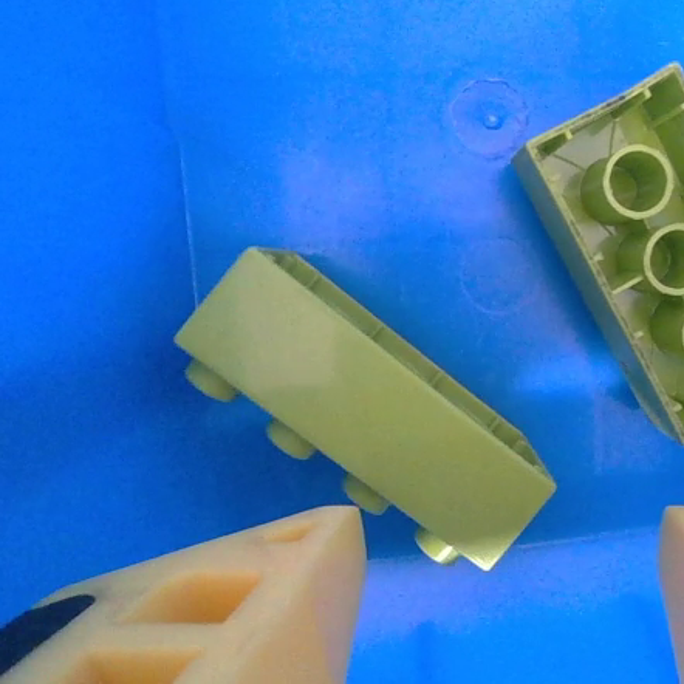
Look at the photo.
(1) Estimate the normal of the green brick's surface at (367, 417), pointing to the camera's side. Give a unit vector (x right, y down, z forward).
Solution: x=-0.14, y=0.14, z=-0.98
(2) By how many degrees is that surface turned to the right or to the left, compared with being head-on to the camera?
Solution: Left by 6 deg
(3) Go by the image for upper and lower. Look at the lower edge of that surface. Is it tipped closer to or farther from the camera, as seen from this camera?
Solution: Farther
